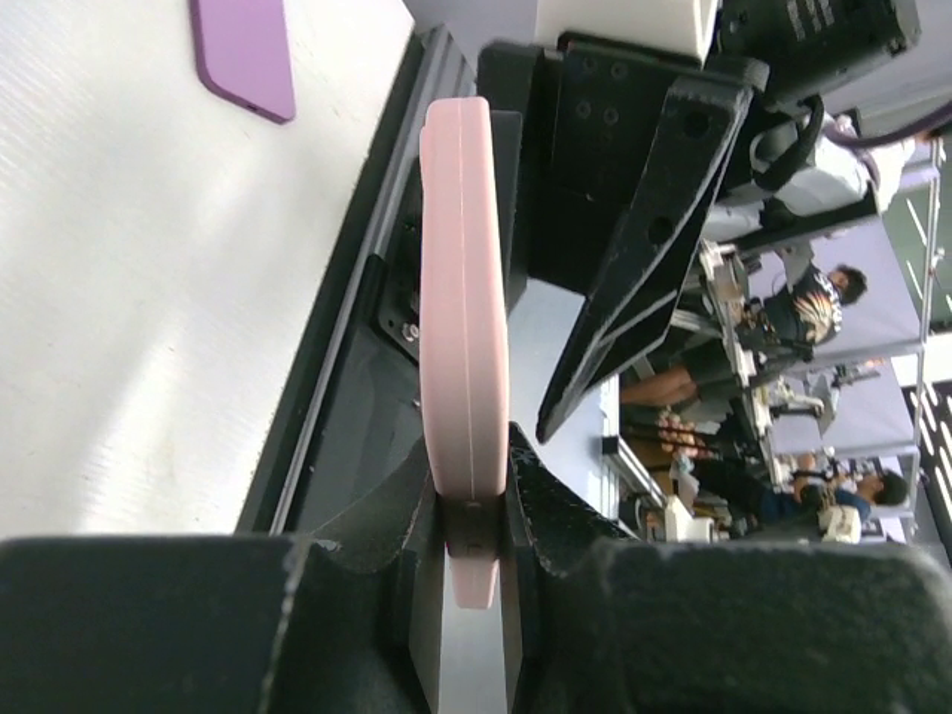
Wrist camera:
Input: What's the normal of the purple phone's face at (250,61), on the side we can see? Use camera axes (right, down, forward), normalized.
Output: [0.85, -0.19, -0.49]
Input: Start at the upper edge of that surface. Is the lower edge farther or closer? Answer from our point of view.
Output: Closer
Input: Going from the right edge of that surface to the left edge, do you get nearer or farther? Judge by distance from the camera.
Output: Nearer
